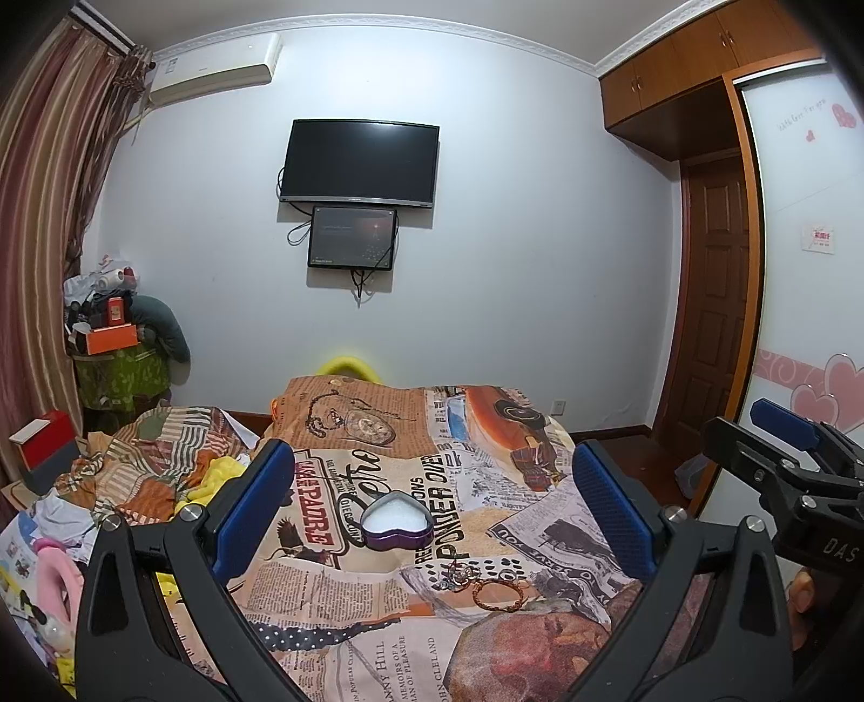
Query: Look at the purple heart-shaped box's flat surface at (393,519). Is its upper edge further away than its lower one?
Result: Yes.
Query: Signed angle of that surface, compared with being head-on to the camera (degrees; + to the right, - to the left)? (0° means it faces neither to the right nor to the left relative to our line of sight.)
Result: 1
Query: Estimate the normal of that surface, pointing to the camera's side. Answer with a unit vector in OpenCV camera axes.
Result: x=0.07, y=-0.96, z=-0.28
